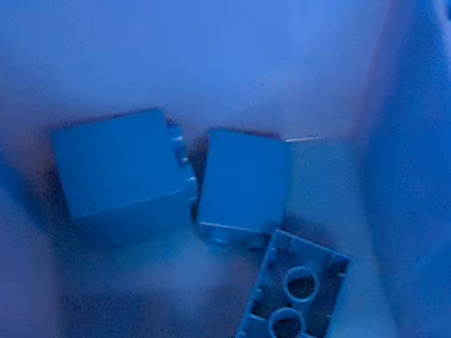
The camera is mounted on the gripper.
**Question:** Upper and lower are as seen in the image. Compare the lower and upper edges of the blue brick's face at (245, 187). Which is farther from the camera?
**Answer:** upper

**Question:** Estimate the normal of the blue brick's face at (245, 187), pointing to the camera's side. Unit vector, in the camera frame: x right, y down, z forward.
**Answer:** (0.00, -0.38, -0.92)

